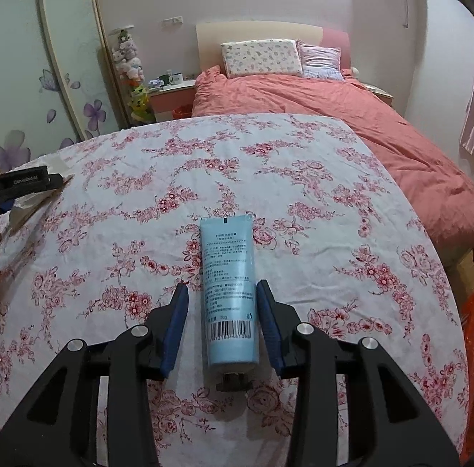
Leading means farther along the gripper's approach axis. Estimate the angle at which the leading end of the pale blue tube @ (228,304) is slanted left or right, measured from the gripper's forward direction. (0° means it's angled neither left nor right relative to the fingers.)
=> 4 degrees left
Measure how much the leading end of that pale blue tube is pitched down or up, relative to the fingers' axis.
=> 35 degrees up
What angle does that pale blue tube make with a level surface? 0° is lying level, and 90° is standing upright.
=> 1 degree
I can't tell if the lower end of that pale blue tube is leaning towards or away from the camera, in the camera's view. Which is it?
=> Towards
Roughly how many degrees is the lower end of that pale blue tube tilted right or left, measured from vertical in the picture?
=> 4 degrees right
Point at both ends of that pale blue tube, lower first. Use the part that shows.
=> (234,390) and (222,216)
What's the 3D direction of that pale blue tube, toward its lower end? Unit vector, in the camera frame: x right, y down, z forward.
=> [0.09, 0.77, -0.64]
